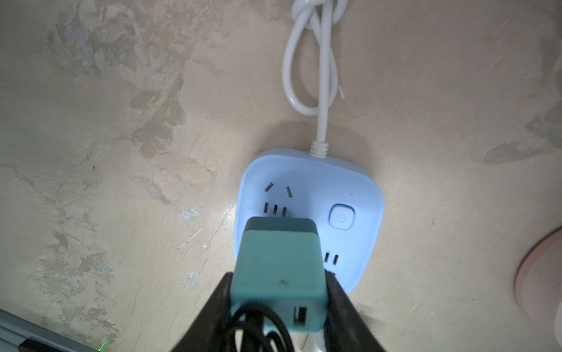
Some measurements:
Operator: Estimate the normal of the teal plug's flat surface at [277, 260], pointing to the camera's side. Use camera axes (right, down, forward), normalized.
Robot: x=0.01, y=-0.86, z=-0.51
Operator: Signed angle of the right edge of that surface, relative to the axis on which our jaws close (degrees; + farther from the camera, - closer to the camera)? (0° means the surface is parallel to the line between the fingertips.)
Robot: 0
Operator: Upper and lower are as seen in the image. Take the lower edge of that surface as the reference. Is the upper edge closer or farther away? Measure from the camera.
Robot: Farther away
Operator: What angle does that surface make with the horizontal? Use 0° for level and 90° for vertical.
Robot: 78°
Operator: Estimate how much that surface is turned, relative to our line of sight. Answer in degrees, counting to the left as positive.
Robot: 0
